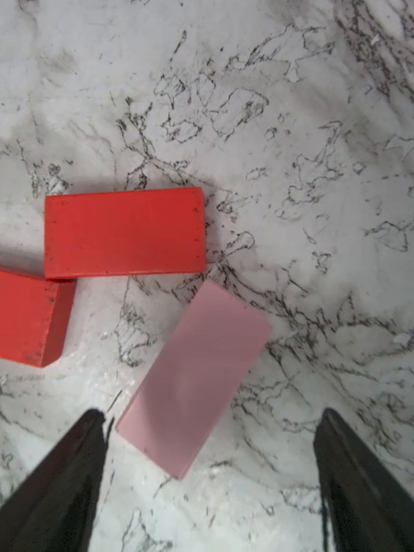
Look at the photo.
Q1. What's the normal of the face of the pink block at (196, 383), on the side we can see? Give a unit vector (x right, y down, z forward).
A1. x=-0.11, y=0.00, z=-0.99

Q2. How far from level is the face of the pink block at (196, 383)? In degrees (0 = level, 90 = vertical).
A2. 1 degree

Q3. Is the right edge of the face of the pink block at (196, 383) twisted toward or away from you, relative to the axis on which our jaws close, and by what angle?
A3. 5 degrees toward

